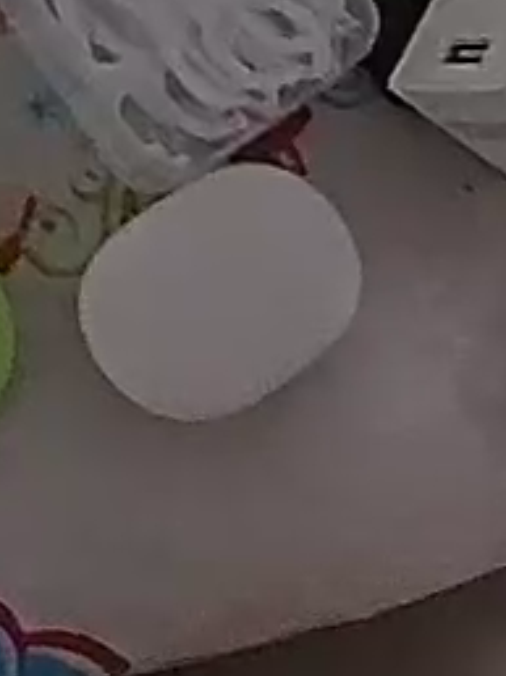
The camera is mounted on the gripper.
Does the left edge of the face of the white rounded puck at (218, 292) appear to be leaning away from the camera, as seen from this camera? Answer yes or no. No.
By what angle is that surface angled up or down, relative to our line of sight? 0 degrees.
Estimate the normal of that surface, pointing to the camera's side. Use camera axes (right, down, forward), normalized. (0.26, 0.03, -0.97)
